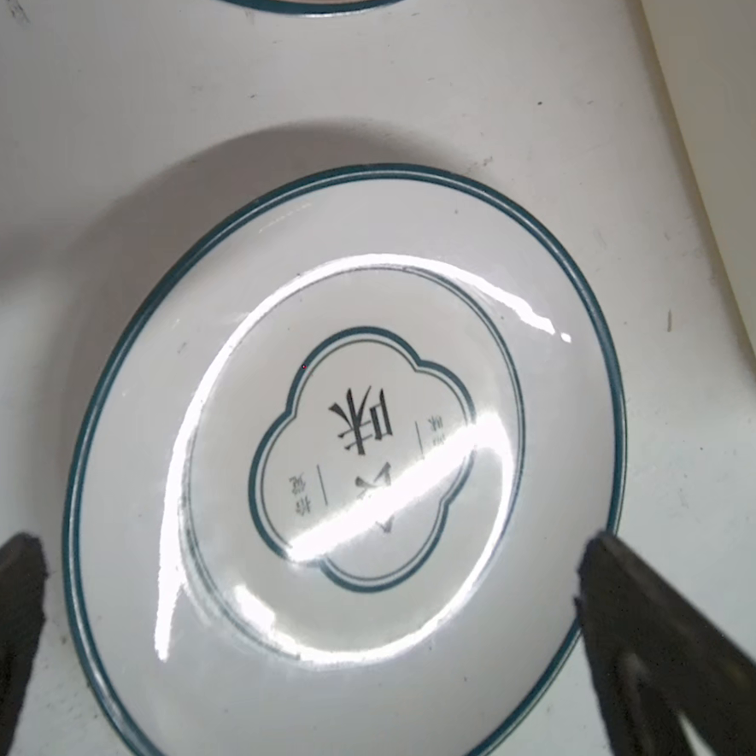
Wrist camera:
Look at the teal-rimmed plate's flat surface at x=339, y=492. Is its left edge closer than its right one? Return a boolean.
True
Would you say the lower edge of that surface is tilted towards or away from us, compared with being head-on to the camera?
Away from us.
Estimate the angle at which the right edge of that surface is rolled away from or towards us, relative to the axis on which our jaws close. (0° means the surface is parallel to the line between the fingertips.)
19° away from us.
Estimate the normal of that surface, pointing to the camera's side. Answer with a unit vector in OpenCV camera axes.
x=0.44, y=0.23, z=-0.87
